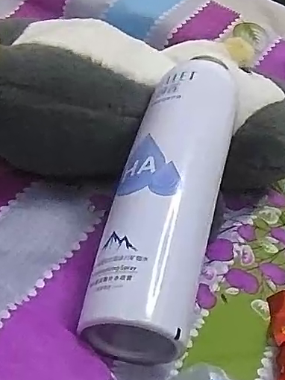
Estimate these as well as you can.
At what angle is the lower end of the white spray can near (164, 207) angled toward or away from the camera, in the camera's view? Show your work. Ends: lower (132, 362); upper (206, 57)
Axis, upper to lower (right, down, forward): [-0.19, 0.78, -0.60]
Result: 39 degrees toward the camera
